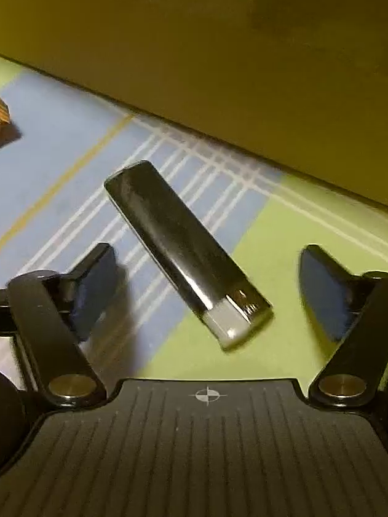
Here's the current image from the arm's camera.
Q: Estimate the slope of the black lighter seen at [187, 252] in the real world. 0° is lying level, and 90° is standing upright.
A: 1 degree.
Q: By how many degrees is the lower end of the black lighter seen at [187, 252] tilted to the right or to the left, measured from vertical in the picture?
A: 37 degrees right.
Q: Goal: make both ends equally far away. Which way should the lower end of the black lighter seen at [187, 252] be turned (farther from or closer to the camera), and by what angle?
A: Turn it 22 degrees farther from the camera.
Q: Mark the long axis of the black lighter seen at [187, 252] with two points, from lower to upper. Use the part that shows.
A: [253, 336] and [123, 166]
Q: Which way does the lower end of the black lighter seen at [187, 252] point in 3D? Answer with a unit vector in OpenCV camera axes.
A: (0.57, 0.75, -0.34)
